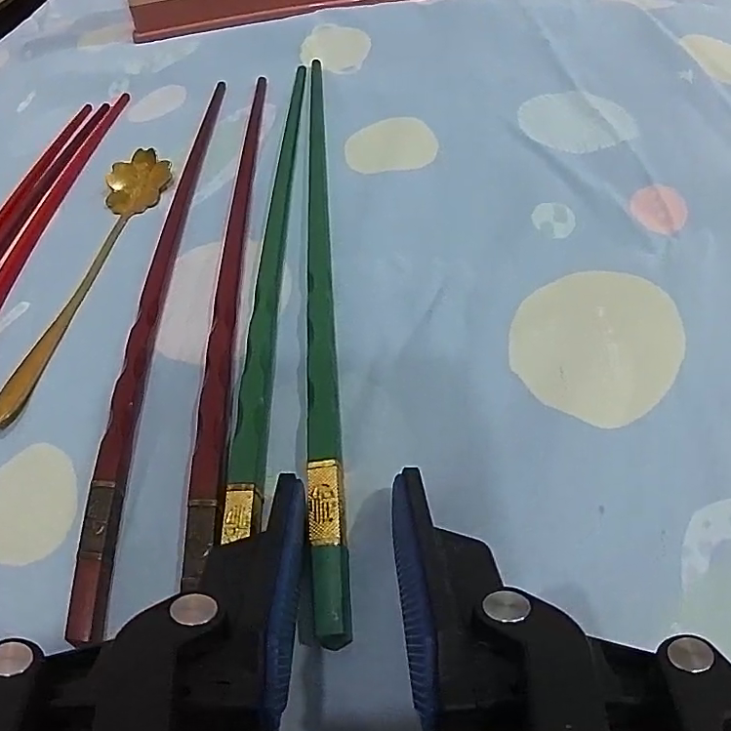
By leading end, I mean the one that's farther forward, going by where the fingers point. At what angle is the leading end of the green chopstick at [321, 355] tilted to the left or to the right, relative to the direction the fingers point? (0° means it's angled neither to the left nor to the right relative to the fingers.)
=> left by 4°
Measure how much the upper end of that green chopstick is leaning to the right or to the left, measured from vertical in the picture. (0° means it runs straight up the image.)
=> left by 2°
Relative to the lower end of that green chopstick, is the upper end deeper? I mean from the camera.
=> yes
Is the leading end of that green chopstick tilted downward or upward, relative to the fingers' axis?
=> up
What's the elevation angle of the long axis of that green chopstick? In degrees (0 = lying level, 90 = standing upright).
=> 1°
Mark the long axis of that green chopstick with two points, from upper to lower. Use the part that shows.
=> [314, 61] and [333, 648]
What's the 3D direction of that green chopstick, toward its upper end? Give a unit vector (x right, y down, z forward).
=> [-0.07, -0.79, 0.61]
